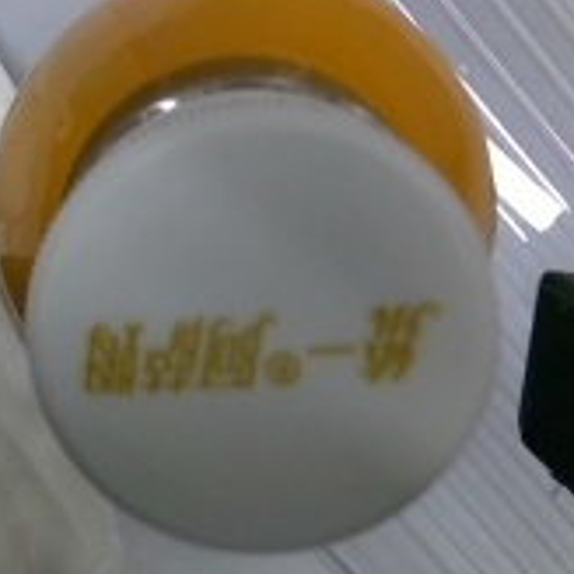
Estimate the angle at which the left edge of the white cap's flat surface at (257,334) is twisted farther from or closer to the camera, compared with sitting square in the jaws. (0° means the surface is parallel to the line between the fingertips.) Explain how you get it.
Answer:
Normal (right, down, forward): [0.08, 0.25, -0.96]
Line between the fingertips: [0.99, 0.00, 0.17]
Result: 5 degrees farther
